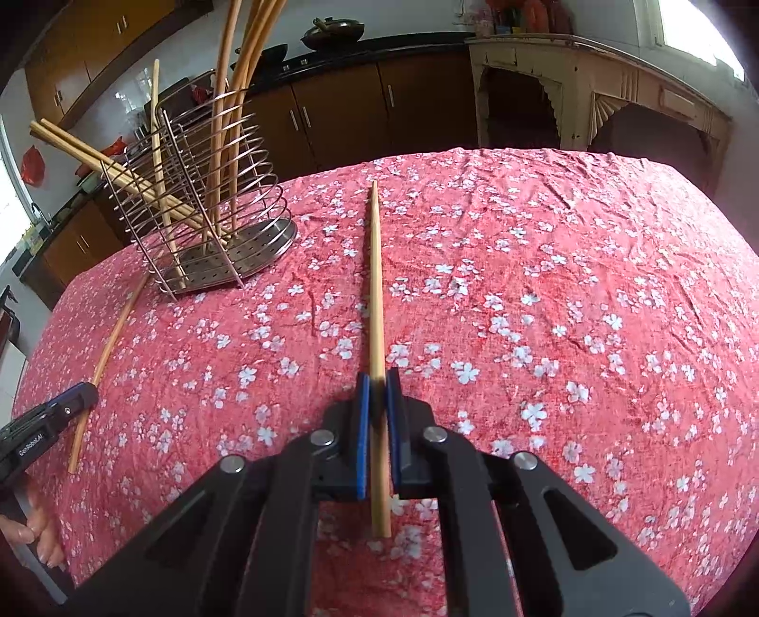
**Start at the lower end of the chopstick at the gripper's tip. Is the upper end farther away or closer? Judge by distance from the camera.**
farther away

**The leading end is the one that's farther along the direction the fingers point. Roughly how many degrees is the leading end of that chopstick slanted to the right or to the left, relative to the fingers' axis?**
1° left

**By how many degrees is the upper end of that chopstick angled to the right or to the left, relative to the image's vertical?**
1° left

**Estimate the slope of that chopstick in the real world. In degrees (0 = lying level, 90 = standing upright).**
0°

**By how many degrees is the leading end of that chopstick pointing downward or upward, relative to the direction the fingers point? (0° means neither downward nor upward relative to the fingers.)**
35° up

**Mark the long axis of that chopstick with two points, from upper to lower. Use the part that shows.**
<374, 180> and <380, 537>

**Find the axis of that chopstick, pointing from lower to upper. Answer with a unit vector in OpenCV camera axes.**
x=-0.02, y=-0.77, z=0.64

